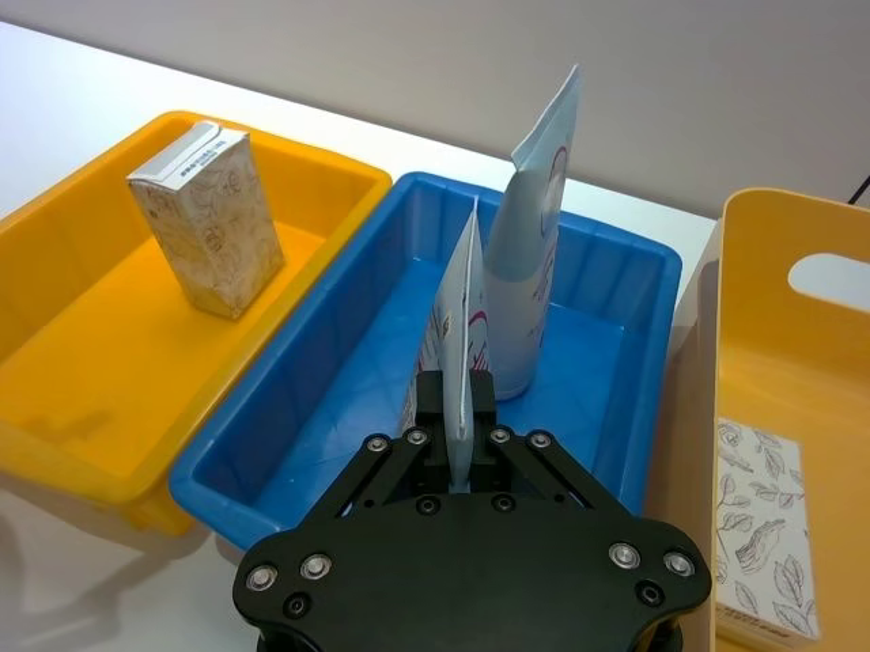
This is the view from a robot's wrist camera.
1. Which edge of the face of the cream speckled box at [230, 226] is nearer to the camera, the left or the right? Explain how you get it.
Normal (right, down, forward): [0.91, 0.34, -0.23]
Result: the left edge
